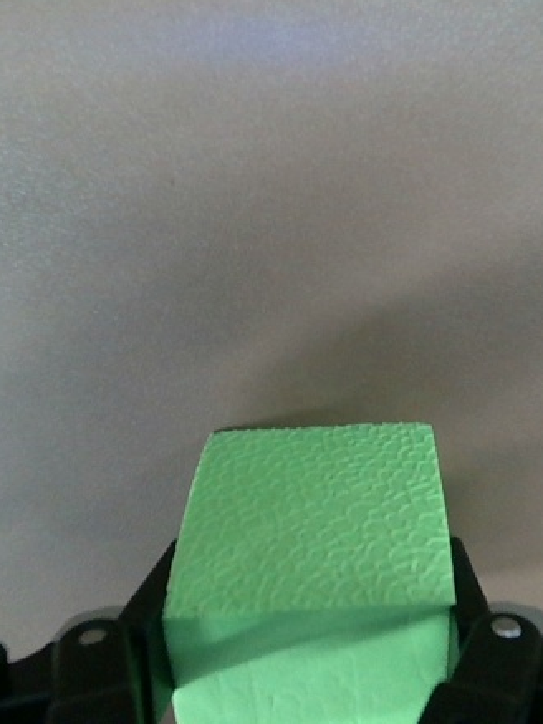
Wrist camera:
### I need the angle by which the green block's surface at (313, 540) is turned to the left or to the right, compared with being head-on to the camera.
6° left.

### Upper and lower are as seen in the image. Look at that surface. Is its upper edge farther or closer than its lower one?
Farther.

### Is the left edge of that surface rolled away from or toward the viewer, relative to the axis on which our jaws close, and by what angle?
1° away.

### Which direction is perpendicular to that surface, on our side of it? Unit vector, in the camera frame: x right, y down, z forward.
[-0.09, -0.86, -0.49]

